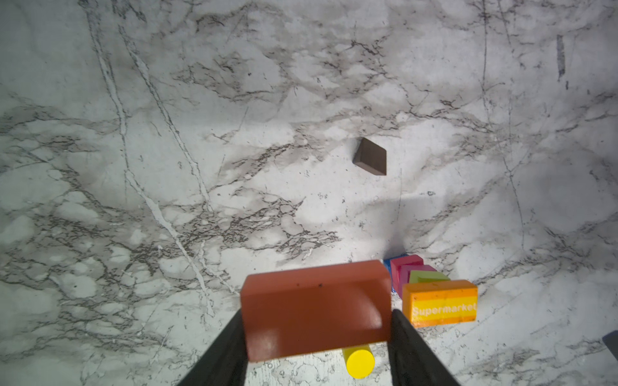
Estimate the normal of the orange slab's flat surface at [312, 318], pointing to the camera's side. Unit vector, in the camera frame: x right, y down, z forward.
x=0.04, y=0.12, z=-0.99
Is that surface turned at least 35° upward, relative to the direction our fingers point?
Nope
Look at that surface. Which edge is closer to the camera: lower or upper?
Upper
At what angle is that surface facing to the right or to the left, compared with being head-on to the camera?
Right by 4°
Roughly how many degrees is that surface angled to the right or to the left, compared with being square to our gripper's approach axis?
Right by 4°
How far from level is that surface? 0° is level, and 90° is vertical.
3°
